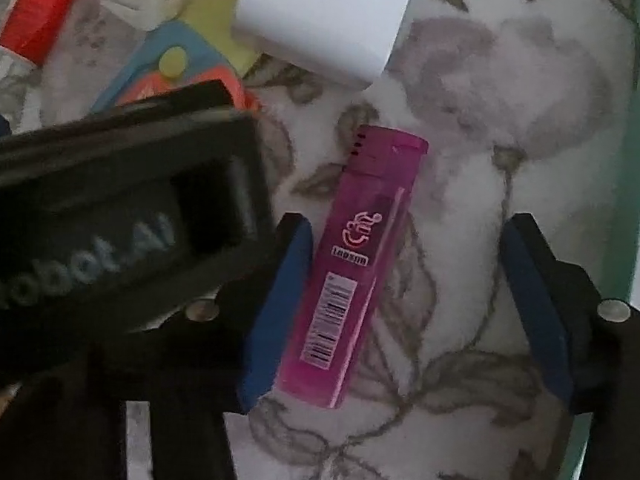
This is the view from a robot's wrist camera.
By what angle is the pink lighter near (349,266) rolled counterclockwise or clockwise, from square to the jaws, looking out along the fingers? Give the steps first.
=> Ends: upper (393,128); lower (306,402)
Axis, lower to upper (right, down, forward): x=0.31, y=-0.95, z=-0.05
Fingers: x=0.16, y=-0.53, z=0.83
Result: 20 degrees clockwise
